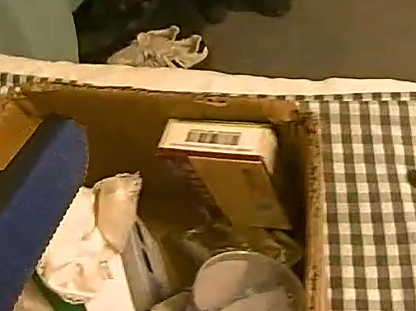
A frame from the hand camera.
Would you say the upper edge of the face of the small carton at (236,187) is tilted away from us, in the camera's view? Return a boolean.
false
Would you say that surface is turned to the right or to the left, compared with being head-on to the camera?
left
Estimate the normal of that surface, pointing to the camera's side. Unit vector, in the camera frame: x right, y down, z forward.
[-0.27, 0.83, -0.49]
